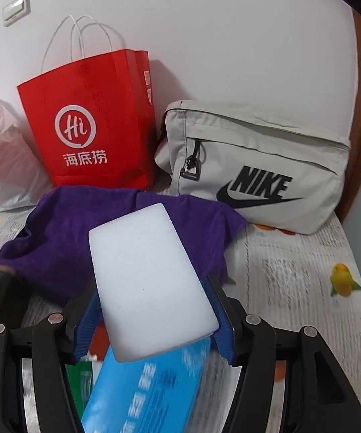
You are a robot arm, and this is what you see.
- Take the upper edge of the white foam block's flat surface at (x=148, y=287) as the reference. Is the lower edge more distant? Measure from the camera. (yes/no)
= no
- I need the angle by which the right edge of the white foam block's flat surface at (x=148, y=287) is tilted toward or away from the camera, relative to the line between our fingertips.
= 8 degrees toward
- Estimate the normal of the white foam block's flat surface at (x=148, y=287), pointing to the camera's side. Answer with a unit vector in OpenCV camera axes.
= (-0.04, -0.61, -0.79)
